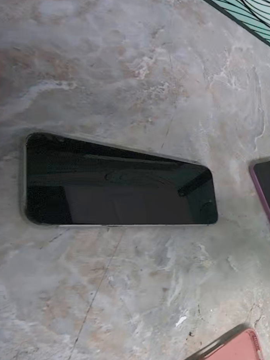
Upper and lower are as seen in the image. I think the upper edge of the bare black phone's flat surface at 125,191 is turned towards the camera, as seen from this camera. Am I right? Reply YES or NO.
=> NO
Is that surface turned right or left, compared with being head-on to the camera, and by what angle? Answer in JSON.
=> {"direction": "right", "degrees": 24}
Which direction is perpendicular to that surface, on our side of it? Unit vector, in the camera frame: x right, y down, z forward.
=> [0.40, -0.35, -0.85]
